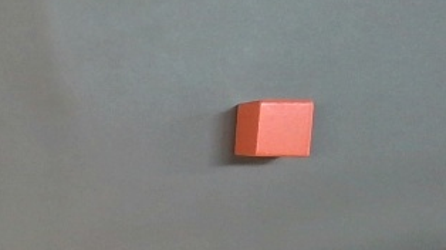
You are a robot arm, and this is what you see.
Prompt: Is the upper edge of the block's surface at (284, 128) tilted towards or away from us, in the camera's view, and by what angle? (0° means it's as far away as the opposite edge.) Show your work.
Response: Normal (right, down, forward): (0.33, -0.11, -0.94)
Result: Away by 6°

